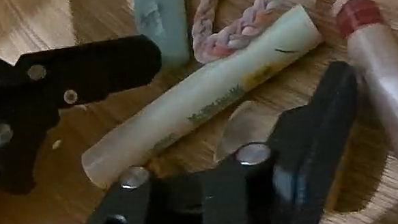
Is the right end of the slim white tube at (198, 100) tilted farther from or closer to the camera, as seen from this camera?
closer to the camera
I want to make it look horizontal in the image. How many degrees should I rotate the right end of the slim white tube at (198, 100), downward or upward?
turn it downward by 33°
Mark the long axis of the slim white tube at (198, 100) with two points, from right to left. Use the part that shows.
(314, 25) and (86, 174)
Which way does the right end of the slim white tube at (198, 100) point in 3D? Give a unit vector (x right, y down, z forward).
x=0.79, y=-0.51, z=-0.33
